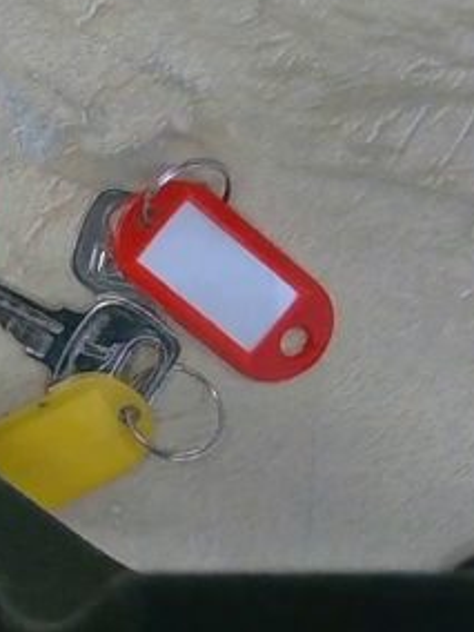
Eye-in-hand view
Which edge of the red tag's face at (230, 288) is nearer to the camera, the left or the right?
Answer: Left
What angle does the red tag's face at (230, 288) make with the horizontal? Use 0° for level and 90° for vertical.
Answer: 4 degrees
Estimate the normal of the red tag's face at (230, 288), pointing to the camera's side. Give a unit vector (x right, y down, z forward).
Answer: [0.38, 0.22, -0.90]
